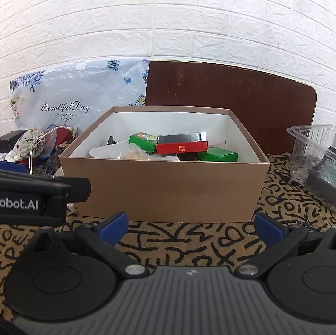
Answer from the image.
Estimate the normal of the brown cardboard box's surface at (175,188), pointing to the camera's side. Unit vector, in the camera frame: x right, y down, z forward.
[-0.06, 0.56, -0.83]
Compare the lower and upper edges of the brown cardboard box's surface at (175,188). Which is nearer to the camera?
The upper edge.
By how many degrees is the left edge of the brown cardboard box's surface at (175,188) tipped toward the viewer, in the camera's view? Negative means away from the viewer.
-2
